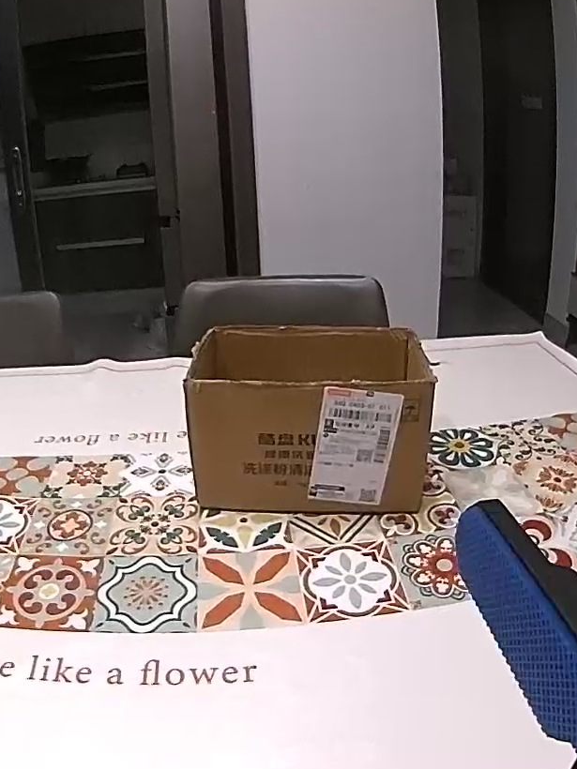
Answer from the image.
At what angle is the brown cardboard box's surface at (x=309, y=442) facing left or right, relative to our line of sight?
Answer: 1° left
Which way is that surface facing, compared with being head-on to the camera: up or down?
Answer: down
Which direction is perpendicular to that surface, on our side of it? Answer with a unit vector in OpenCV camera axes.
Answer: (-0.05, 0.44, -0.89)
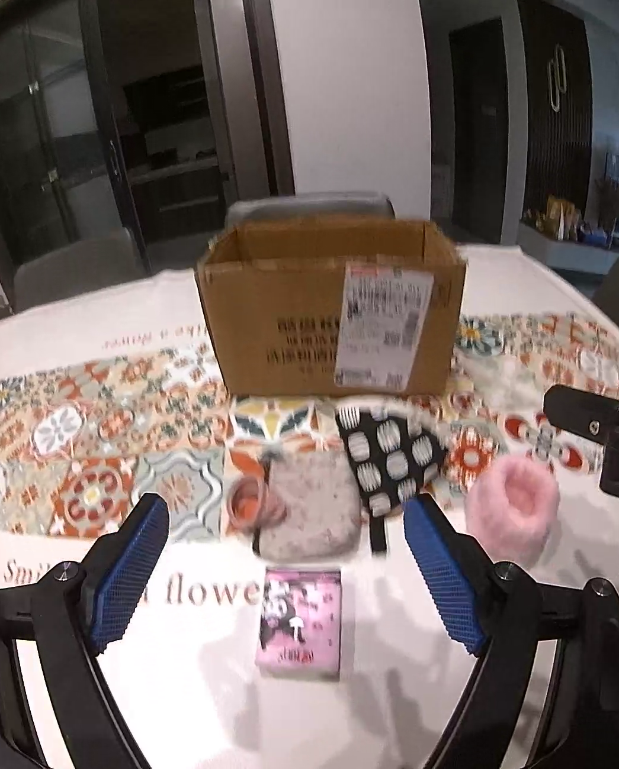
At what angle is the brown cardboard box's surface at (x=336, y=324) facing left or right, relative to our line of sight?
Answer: 1° left
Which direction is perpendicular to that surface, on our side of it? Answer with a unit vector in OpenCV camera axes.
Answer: (-0.07, 0.66, -0.75)
